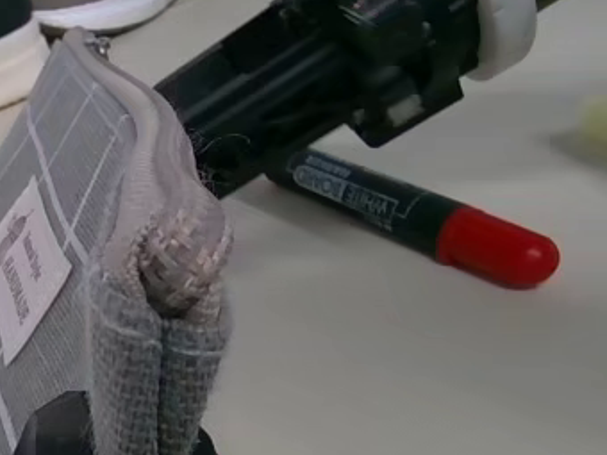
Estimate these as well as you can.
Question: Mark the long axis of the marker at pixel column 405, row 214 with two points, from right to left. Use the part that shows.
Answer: column 550, row 277 and column 276, row 157

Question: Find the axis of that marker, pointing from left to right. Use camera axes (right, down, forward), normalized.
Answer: (0.67, 0.38, -0.63)

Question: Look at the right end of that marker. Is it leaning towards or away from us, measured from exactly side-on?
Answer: Towards.

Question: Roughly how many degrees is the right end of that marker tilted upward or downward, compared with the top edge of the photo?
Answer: 24° down.

